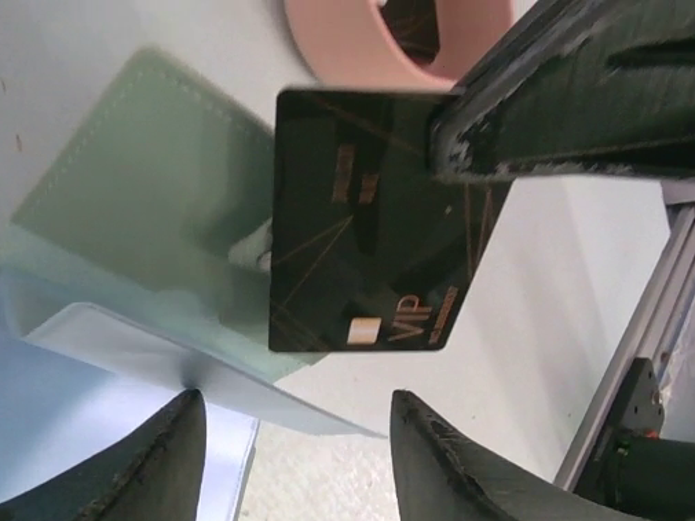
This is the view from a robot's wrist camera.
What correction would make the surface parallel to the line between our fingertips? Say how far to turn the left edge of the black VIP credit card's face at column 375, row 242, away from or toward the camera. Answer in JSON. {"turn": "away", "degrees": 4}
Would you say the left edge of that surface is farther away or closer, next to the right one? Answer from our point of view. Closer.
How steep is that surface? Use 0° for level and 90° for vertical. 58°.
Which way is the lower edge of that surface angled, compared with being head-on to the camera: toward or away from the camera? Away.
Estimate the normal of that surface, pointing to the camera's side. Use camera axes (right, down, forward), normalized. (0.12, 0.68, -0.72)
